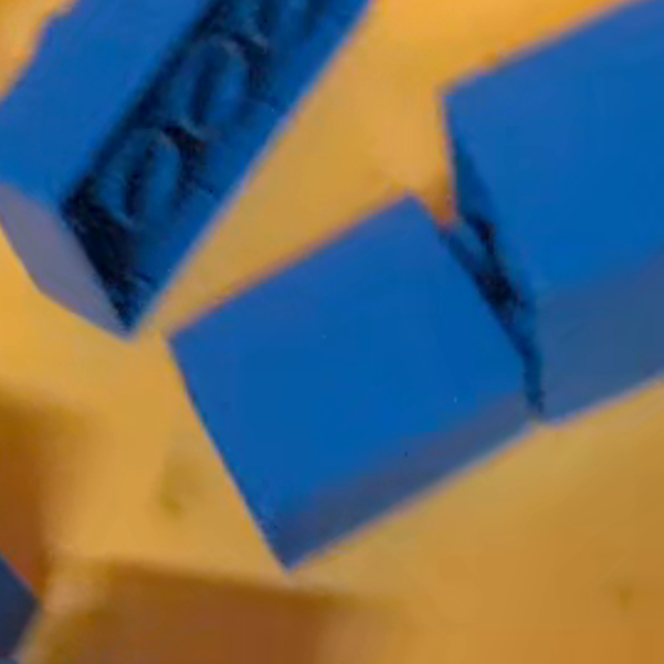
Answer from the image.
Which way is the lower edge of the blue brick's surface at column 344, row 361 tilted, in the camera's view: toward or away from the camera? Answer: Toward
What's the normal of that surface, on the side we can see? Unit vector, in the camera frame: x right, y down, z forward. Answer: (-0.16, -0.52, -0.84)
